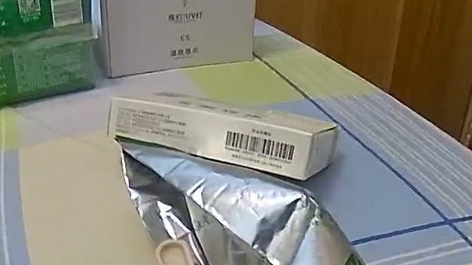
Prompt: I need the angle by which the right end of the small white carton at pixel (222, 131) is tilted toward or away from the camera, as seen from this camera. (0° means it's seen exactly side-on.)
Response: toward by 20 degrees

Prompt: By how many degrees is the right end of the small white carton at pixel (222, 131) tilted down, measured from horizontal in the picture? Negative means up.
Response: 11

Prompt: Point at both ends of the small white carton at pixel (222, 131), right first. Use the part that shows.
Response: (334, 157) and (109, 111)

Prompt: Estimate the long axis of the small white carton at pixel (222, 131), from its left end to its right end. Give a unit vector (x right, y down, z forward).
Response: x=0.93, y=0.20, z=-0.30

